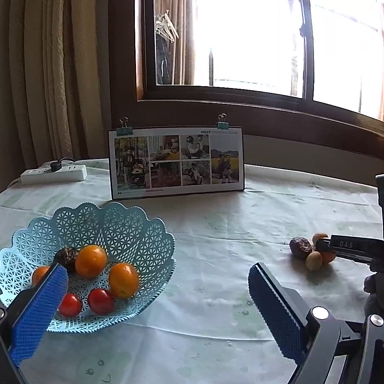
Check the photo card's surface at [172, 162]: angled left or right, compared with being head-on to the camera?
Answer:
right
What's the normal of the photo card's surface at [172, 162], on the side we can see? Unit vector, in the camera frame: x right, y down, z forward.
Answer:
[0.27, 0.13, -0.95]
